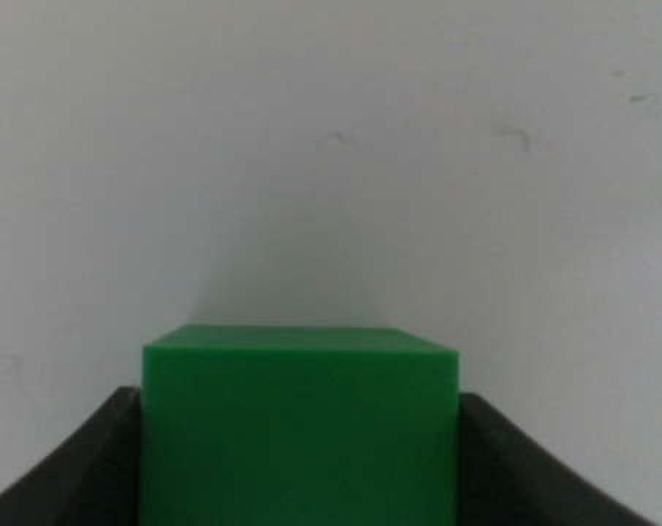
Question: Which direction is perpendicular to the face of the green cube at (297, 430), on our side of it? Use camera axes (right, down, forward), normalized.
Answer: (0.11, -0.06, -0.99)

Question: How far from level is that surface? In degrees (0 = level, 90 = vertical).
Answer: 3 deg

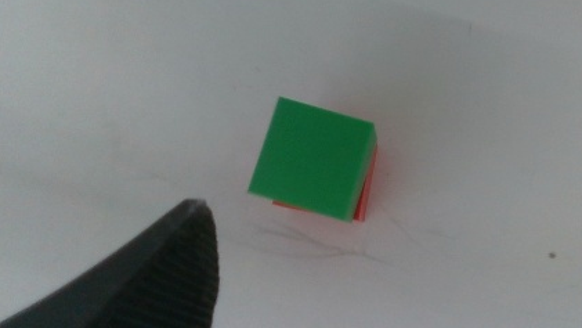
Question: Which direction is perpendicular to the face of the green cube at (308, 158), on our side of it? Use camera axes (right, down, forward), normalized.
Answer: (-0.05, -0.18, -0.98)

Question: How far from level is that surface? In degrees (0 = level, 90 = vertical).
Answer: 8 deg

